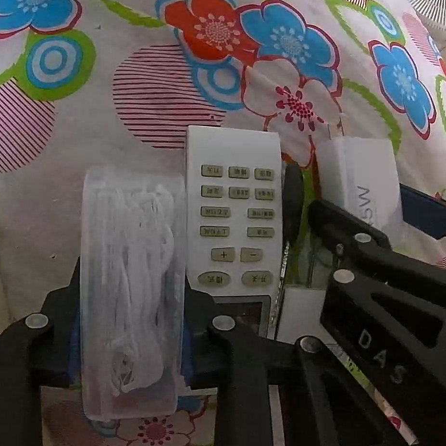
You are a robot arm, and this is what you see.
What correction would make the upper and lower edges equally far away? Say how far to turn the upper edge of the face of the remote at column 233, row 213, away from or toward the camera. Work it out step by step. Normal (right, down, forward): x=0.25, y=-0.06, z=-0.97
Result: Turn it 5 degrees toward the camera.
